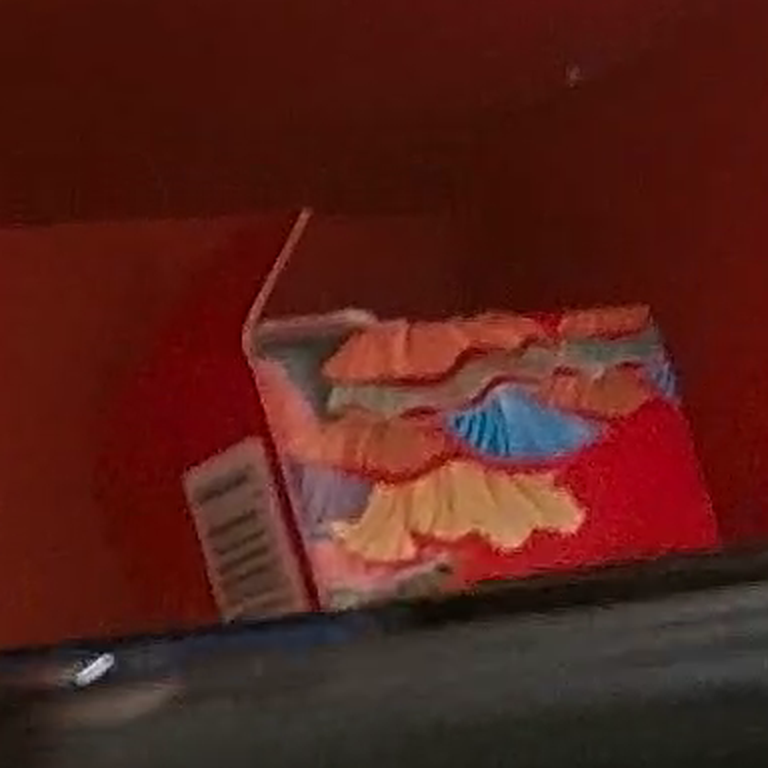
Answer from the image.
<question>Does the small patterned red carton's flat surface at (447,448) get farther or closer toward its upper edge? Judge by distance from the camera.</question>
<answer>farther</answer>
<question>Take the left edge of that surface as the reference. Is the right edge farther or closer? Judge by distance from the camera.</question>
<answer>farther</answer>
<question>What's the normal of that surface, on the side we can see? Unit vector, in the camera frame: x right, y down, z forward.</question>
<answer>[0.59, -0.34, -0.73]</answer>
